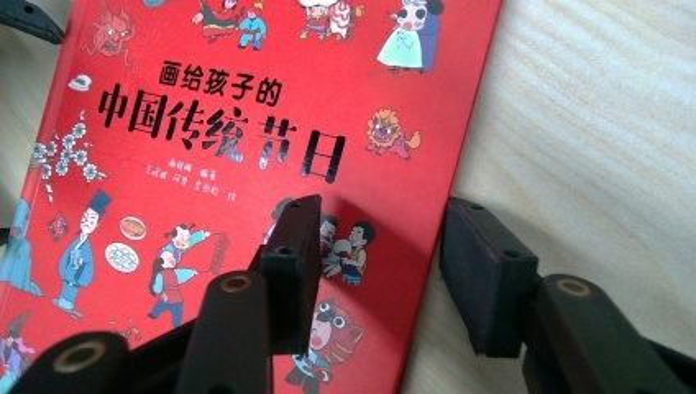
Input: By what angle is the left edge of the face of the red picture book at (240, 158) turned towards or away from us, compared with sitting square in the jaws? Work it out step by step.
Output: Normal (right, down, forward): [-0.26, -0.07, -0.96]
Line between the fingertips: [1.00, 0.01, 0.01]
Result: away from us by 16 deg
